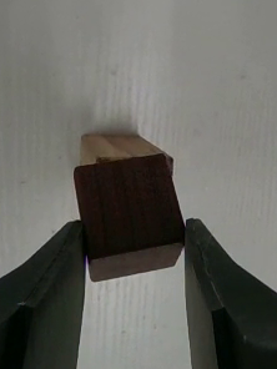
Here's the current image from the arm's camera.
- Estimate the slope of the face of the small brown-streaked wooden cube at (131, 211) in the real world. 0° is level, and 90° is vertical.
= 37 deg
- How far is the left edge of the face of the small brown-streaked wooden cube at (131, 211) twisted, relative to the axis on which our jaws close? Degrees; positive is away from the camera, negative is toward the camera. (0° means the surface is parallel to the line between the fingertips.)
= -6
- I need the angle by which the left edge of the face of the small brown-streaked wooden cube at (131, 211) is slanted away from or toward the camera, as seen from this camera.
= toward by 3 deg
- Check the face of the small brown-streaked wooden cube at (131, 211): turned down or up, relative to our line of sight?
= up
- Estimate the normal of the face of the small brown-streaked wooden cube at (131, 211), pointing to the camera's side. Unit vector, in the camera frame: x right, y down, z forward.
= x=0.06, y=-0.38, z=-0.92
